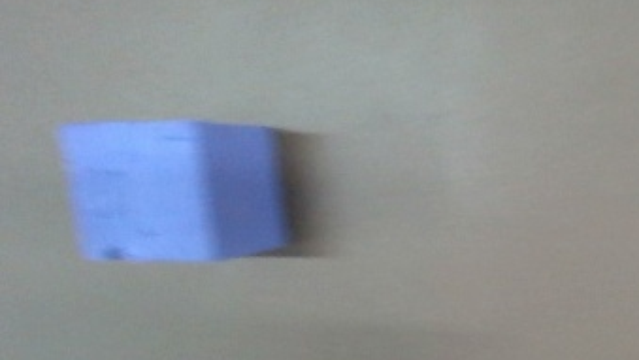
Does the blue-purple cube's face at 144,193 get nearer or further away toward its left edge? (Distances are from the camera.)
further away
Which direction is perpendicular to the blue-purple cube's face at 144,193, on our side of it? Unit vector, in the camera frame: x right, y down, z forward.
(-0.46, 0.06, -0.89)
